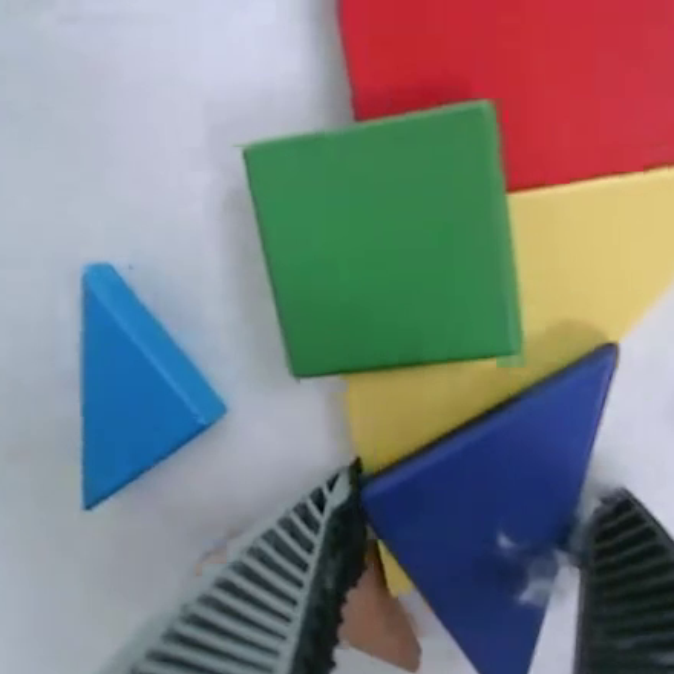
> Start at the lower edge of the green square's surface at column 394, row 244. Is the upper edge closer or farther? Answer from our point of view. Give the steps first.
Normal (right, down, forward): (-0.25, 0.29, -0.92)
Result: closer
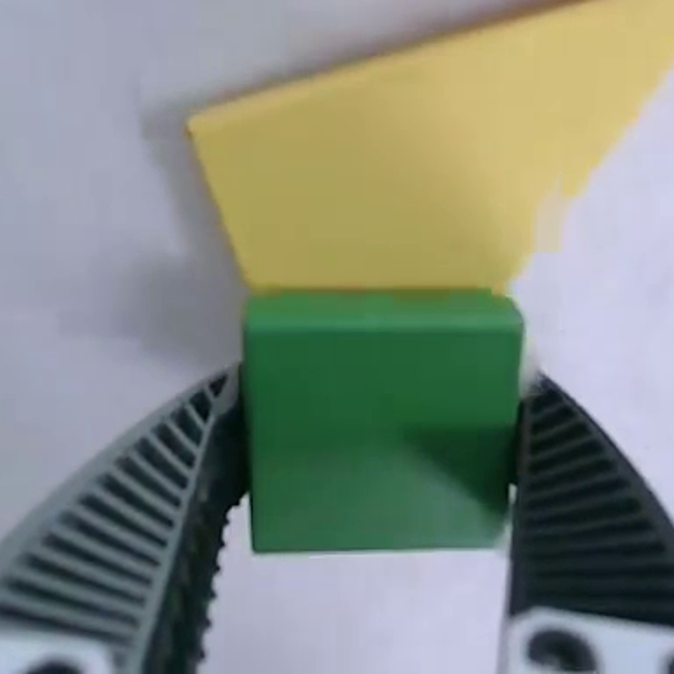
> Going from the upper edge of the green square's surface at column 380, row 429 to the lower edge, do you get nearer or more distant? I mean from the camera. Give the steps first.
Normal (right, down, forward): (0.04, 0.47, -0.88)
Result: more distant
